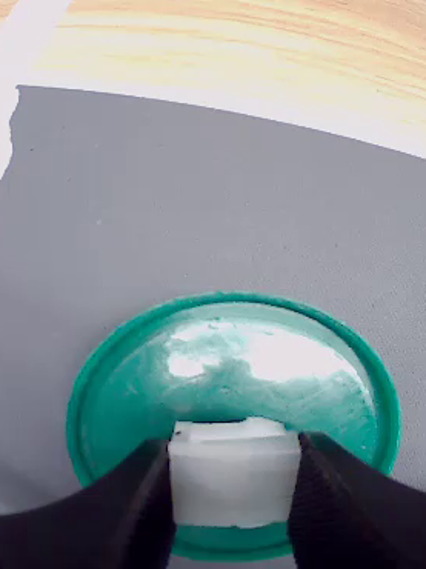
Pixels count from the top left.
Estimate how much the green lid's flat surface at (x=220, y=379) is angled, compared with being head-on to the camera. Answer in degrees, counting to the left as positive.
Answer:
3
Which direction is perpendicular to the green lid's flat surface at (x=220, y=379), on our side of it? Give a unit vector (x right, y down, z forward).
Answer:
(-0.07, -0.06, -1.00)
